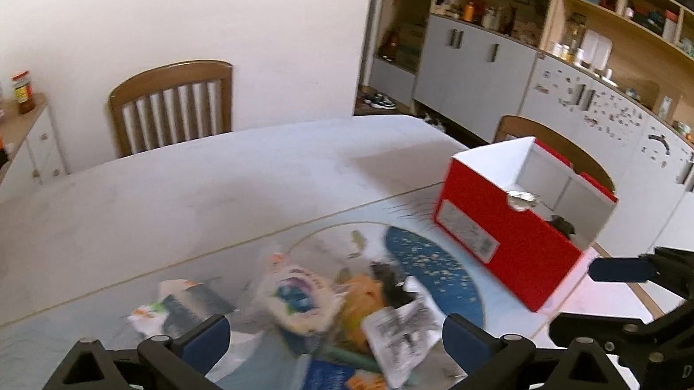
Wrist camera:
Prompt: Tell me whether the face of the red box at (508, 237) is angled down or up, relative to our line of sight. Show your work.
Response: Normal (right, down, forward): [-0.79, 0.25, -0.56]
Result: Down

